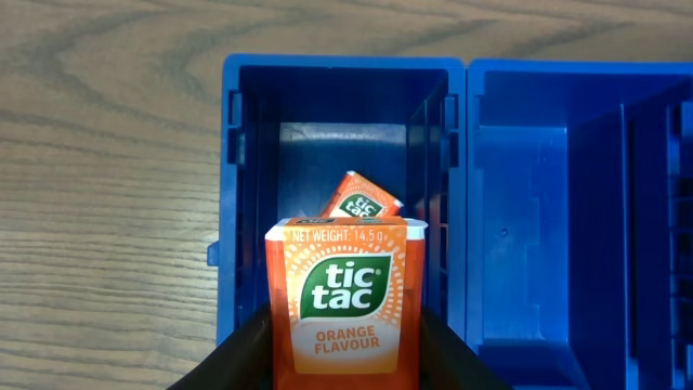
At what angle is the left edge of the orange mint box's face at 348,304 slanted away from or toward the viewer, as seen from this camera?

0°.

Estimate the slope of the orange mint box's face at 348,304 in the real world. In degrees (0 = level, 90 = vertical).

2°.

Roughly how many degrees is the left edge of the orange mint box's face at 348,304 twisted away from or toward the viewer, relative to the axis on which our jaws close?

Toward by 3°.

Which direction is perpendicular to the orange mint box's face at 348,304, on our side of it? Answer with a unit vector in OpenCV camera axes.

(0.00, -0.03, -1.00)

